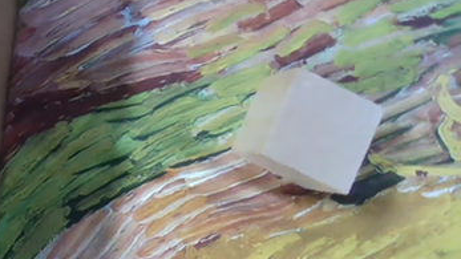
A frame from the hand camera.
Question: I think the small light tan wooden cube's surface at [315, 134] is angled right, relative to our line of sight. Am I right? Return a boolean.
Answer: True

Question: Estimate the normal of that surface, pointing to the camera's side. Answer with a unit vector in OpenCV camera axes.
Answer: [0.31, -0.02, -0.95]

